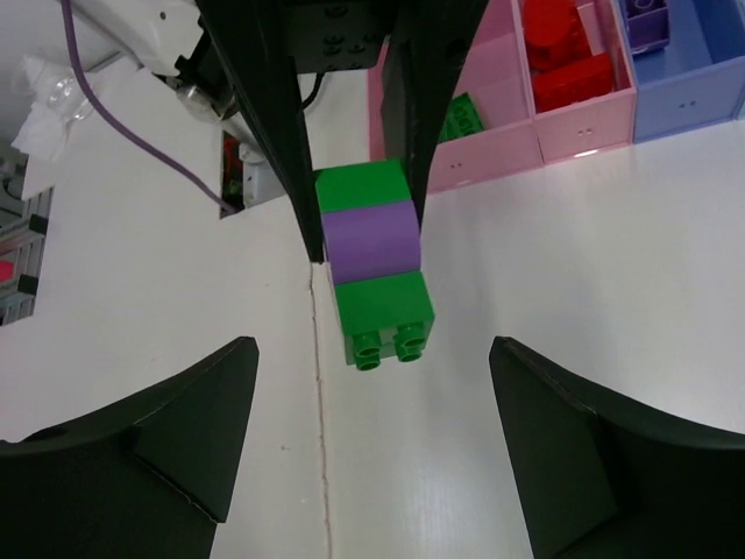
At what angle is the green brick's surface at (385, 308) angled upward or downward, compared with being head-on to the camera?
24 deg up

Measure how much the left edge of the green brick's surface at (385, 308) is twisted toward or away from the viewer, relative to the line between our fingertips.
1 deg toward

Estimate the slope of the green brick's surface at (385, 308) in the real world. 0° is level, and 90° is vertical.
28 deg

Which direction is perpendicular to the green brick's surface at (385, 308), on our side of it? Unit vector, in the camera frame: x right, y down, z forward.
(0.01, -0.46, -0.89)

